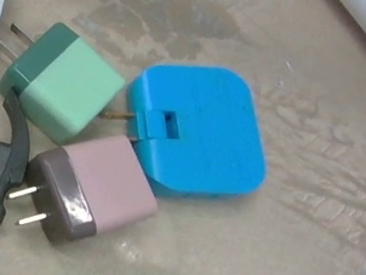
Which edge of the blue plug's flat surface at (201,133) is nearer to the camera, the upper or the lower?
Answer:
Lower.
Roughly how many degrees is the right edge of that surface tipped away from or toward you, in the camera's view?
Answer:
Away by 32 degrees.
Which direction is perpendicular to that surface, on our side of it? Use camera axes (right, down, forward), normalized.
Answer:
x=0.48, y=-0.31, z=-0.82
